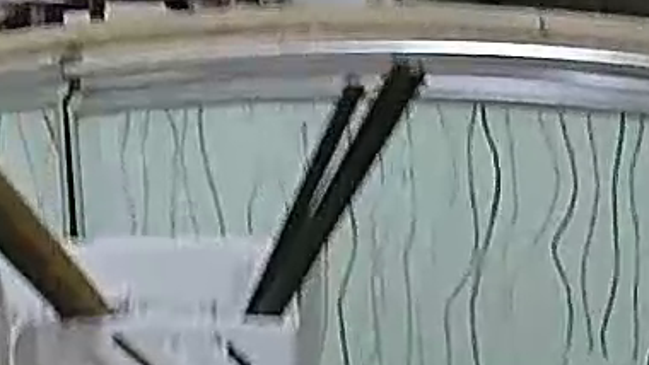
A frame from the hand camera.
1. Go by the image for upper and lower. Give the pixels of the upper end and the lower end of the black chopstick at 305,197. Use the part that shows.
358,80 and 251,315
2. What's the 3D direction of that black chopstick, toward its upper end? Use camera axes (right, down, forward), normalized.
[0.40, -0.88, -0.27]
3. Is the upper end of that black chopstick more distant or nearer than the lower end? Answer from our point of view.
nearer
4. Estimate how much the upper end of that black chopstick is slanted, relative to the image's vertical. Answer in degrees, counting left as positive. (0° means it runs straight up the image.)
-24
